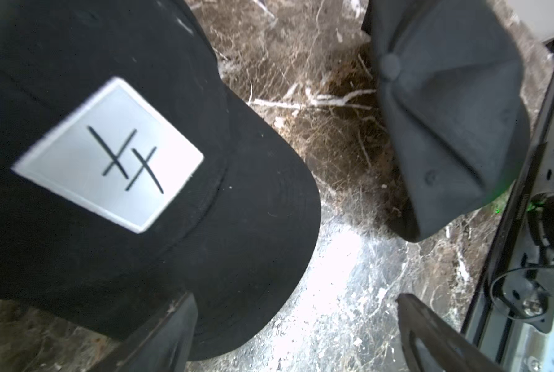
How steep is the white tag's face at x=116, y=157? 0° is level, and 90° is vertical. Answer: 40 degrees
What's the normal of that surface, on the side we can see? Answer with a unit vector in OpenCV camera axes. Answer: [0.65, 0.24, -0.72]
